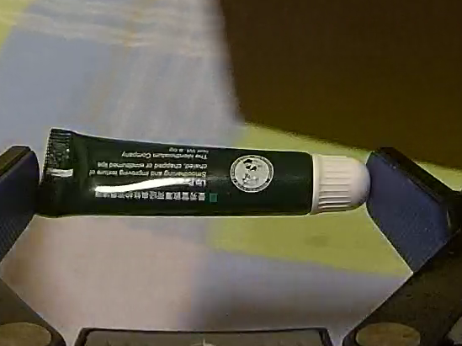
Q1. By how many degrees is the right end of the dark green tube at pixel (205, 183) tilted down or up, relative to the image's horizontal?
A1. 2° down

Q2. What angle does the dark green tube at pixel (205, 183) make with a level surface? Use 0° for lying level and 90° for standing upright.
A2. 6°

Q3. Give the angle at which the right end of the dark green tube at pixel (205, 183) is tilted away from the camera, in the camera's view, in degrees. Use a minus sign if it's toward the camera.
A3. -2

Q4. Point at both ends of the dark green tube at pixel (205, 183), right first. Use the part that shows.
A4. (372, 186) and (38, 172)

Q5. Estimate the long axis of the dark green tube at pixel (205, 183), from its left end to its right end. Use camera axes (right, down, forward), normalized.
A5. x=1.00, y=0.03, z=0.00

